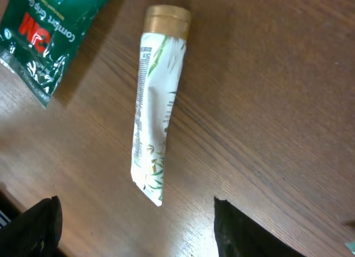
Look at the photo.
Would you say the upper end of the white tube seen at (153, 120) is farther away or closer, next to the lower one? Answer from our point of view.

Closer.

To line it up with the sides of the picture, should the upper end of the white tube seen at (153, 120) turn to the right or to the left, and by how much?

Turn it 8° to the left.

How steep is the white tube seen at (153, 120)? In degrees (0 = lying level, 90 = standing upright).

1°.

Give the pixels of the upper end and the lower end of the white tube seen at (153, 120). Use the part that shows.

(165, 34) and (141, 203)

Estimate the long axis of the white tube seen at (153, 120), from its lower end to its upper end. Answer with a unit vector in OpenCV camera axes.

[0.16, -0.96, -0.22]

